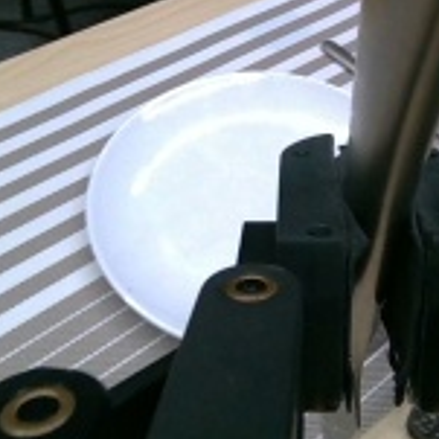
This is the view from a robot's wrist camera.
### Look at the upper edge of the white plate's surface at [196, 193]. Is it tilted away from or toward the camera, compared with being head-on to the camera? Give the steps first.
Normal (right, down, forward): x=-0.01, y=-0.54, z=-0.84
Result: away

